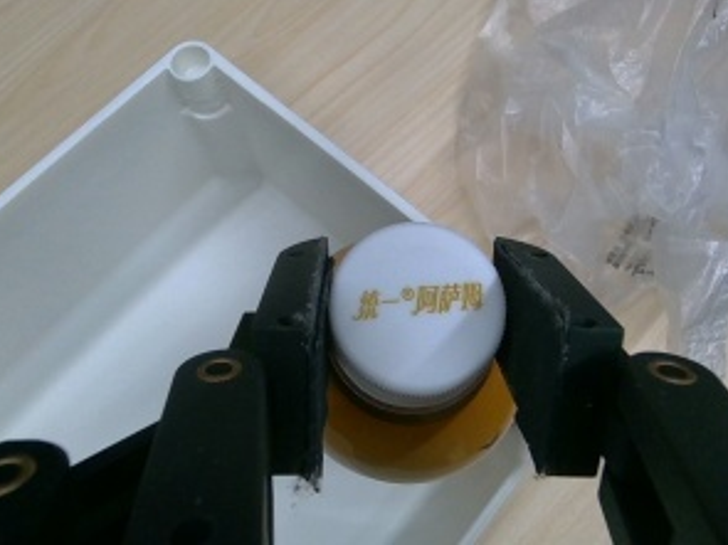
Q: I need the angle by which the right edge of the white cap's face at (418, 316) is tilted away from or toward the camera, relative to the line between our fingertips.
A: 0°.
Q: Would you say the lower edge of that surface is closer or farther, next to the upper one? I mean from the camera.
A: Closer.
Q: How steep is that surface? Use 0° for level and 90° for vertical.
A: 7°.
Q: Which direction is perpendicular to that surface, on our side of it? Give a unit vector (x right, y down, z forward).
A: x=0.00, y=-0.39, z=-0.92
